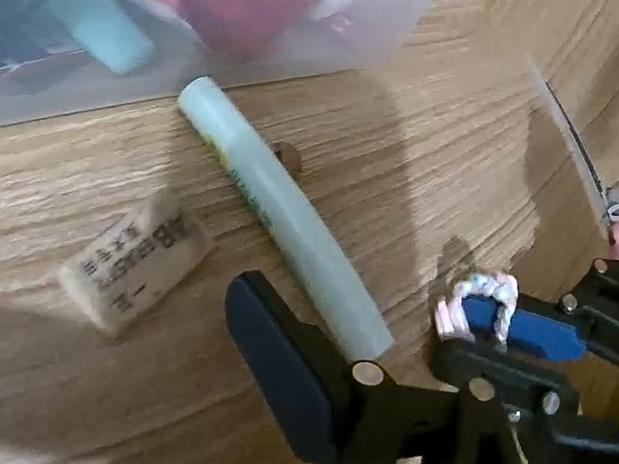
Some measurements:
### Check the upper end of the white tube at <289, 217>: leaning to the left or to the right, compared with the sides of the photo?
Left.

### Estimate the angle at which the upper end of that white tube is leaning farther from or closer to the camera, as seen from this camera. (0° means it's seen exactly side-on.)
9 degrees farther.

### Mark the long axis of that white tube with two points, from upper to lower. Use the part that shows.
<190, 83> and <375, 358>

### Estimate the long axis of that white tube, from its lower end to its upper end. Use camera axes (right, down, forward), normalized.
[-0.58, -0.81, 0.09]

